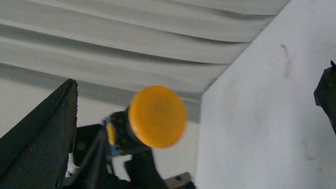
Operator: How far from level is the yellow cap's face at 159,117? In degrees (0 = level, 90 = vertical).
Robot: 89°
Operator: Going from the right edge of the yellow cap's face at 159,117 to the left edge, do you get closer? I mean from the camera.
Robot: yes
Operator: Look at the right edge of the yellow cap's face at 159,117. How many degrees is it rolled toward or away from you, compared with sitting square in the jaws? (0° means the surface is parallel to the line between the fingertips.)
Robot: 11° away
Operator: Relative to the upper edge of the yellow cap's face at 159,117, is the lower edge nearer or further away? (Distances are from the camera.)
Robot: nearer
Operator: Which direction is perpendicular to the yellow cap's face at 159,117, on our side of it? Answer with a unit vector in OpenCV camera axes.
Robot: x=0.23, y=-0.22, z=-0.95
